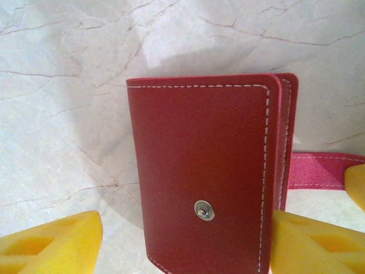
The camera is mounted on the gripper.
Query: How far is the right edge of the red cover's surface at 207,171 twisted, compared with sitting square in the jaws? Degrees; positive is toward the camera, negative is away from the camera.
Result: 36
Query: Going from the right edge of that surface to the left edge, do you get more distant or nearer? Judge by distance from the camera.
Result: more distant
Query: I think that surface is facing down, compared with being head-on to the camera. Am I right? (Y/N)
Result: Y
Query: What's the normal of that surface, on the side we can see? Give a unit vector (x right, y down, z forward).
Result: [-0.57, 0.25, -0.78]
